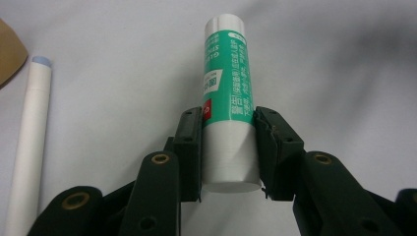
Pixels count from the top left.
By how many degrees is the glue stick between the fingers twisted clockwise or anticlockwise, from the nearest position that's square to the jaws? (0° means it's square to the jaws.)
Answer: 0°.
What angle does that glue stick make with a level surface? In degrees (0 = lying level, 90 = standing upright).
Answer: 2°.
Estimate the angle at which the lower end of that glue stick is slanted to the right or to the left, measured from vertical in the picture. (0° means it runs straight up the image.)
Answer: Right by 3°.
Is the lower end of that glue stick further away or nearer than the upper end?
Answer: Nearer.
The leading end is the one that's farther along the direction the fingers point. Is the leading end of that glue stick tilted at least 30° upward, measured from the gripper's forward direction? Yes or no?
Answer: Yes.
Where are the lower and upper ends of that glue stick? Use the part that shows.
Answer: <232, 192> and <224, 14>
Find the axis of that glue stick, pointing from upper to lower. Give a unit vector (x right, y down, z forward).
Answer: x=0.00, y=0.90, z=-0.44
